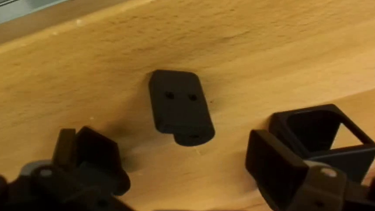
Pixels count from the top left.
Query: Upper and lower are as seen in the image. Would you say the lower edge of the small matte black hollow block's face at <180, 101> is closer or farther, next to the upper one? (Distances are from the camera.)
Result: closer
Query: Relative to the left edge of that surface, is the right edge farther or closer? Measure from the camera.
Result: farther
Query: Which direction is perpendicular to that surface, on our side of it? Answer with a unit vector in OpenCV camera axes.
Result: (0.34, -0.59, -0.73)
